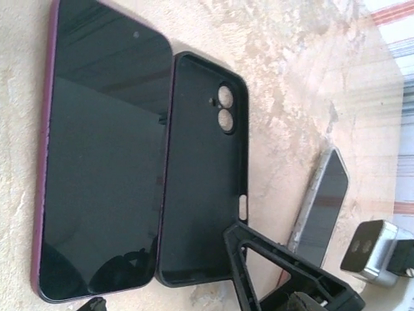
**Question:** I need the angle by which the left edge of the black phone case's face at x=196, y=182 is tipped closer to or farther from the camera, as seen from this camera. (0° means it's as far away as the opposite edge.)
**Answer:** 47 degrees closer to the camera

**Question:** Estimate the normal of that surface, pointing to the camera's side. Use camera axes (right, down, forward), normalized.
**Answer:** [0.76, -0.04, -0.65]

